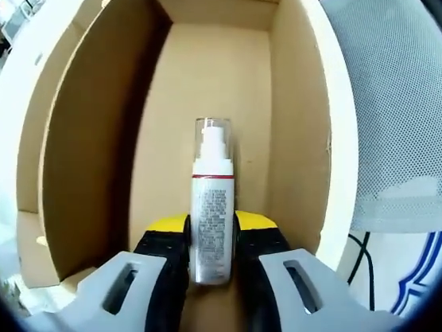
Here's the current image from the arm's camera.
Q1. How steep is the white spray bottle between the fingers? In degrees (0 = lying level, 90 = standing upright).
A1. 12 deg.

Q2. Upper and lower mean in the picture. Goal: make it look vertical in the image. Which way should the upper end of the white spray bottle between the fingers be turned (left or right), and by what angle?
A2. 0 deg.

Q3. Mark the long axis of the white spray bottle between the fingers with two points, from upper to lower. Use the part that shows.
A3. [213, 118] and [213, 285]

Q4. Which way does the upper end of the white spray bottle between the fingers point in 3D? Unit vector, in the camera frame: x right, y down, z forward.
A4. (-0.01, -0.98, 0.21)

